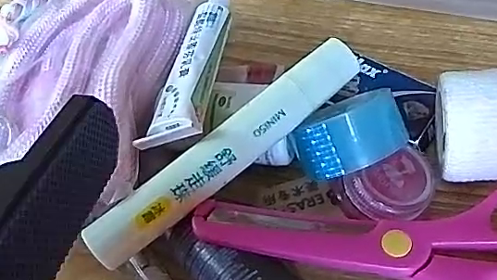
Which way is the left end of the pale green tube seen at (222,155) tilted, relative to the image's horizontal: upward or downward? down
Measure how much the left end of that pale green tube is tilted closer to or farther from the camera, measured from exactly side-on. 6° closer
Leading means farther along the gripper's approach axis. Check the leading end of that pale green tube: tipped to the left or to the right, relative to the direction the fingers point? right
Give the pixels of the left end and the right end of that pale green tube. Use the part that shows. (92,255) and (351,50)
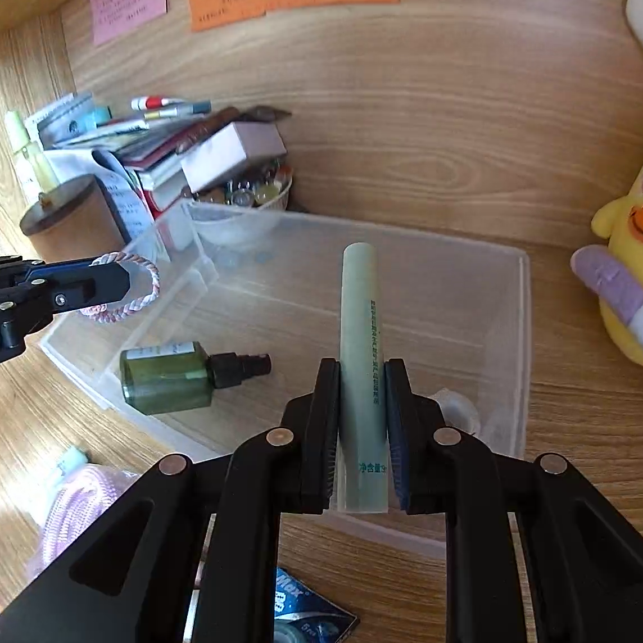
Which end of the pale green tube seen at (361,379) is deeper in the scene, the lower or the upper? upper
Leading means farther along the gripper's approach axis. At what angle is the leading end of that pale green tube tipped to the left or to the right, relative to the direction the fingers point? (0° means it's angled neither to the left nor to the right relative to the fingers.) 2° left
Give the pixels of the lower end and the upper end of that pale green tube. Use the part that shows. (365,513) and (356,242)
